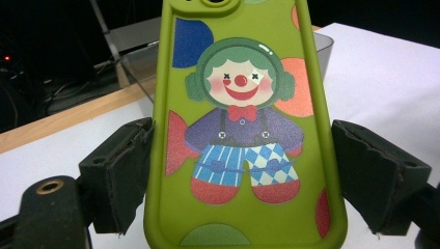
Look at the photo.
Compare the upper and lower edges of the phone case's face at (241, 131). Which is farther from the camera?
The upper edge
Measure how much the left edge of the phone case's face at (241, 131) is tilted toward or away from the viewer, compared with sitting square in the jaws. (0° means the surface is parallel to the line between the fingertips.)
0°
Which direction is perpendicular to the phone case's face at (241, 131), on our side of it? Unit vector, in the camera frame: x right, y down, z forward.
x=-0.01, y=-0.28, z=-0.96
